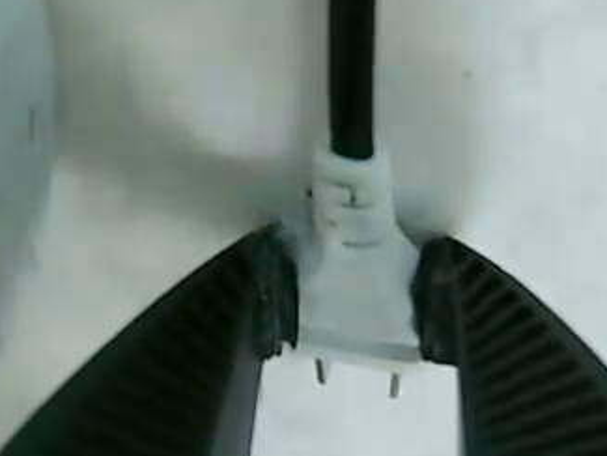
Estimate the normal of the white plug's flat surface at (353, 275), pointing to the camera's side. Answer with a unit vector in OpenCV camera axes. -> [-0.09, 0.74, -0.67]
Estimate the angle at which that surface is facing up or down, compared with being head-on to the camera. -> down by 51°
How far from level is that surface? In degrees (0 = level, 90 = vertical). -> 6°
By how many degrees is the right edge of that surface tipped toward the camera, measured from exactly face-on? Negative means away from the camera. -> 5
